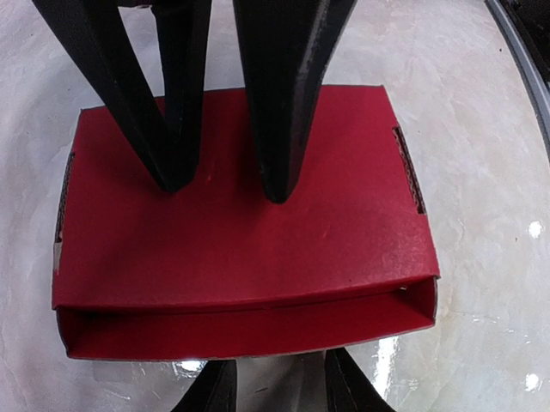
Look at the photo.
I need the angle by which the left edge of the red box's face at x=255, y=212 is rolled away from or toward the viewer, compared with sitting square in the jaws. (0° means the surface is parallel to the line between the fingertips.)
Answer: 3 degrees toward
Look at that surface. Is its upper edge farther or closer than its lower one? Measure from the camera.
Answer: Farther
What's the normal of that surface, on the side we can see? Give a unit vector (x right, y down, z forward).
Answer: [0.04, -0.39, -0.92]
